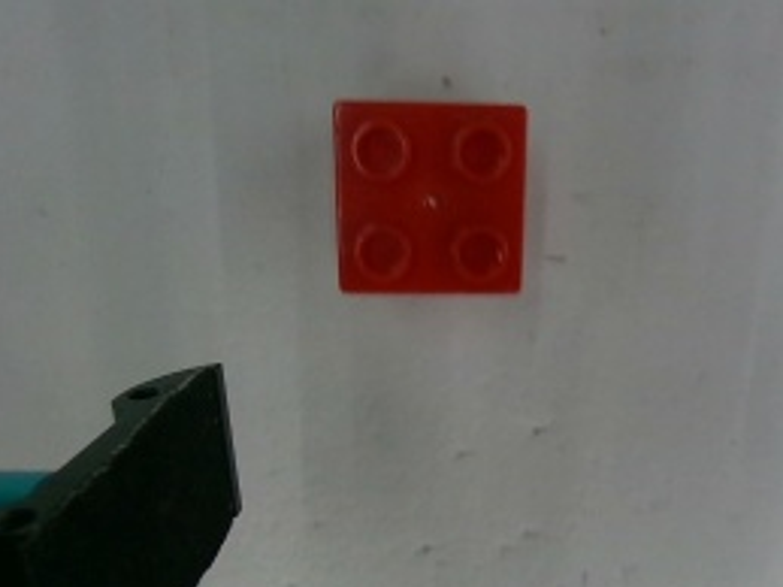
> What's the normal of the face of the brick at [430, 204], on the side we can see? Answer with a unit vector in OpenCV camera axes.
[-0.01, 0.15, -0.99]
